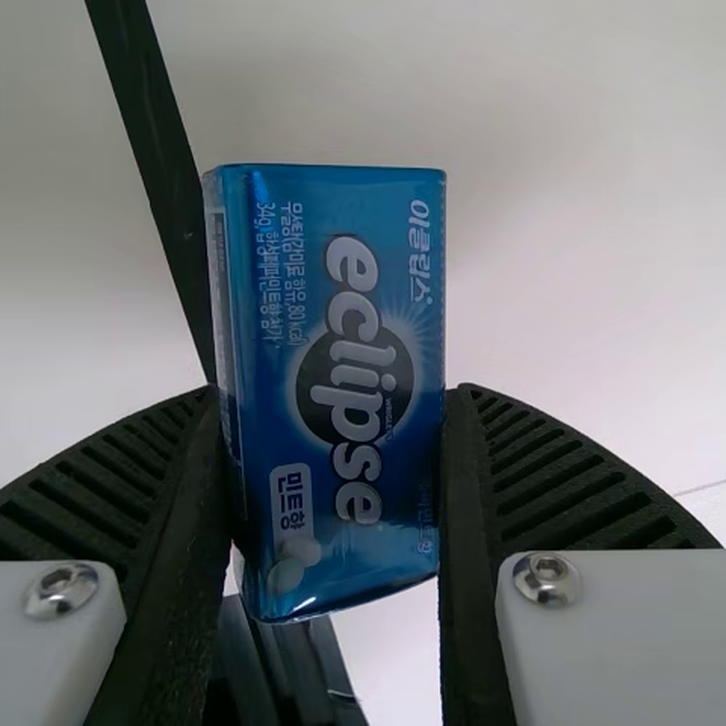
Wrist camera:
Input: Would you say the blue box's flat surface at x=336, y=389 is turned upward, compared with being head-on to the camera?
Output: No
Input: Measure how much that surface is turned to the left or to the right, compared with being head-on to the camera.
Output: 17 degrees to the right
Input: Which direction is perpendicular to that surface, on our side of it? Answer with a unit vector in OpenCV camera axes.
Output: [0.32, 0.15, -0.93]
